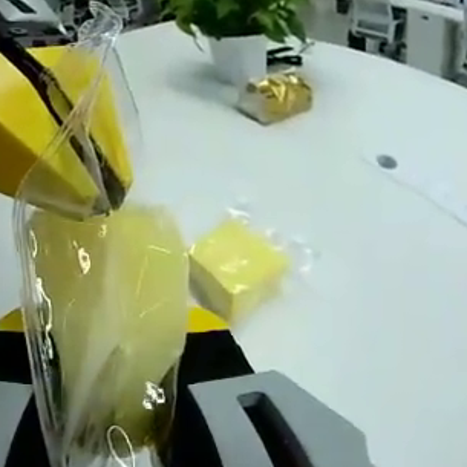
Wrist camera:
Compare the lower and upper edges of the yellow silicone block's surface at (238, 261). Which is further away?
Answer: the upper edge
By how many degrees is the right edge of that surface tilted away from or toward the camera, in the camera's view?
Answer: away from the camera by 2°
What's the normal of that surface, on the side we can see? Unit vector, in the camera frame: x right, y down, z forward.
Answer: (0.00, -0.71, -0.70)
